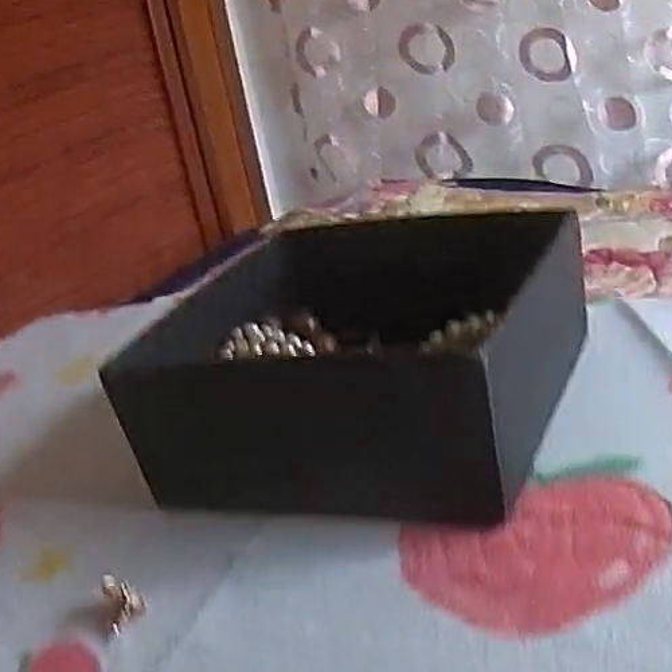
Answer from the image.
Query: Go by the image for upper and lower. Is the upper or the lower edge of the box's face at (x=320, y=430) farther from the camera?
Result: Lower
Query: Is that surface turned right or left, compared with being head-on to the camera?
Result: Left
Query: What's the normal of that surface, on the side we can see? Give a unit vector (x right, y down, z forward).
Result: x=-0.40, y=0.45, z=-0.80
